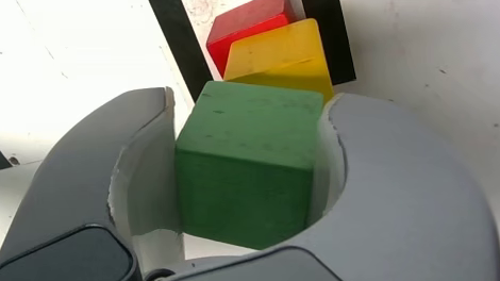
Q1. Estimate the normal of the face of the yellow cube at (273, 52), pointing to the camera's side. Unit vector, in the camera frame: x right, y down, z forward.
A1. (-0.29, -0.73, -0.62)

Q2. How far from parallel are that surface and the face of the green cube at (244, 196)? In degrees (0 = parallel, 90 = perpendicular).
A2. 79 deg

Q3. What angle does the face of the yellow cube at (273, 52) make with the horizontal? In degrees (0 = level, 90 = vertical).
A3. 85 deg

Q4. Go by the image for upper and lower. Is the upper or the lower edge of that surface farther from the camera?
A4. the upper edge

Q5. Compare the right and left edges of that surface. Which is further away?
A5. the left edge

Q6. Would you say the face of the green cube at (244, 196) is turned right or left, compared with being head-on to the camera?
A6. left

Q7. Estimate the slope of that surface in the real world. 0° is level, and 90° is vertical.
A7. 8 deg

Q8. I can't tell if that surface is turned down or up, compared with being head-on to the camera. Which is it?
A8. down

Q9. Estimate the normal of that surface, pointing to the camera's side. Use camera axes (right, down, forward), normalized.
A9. (-0.17, 0.52, -0.84)

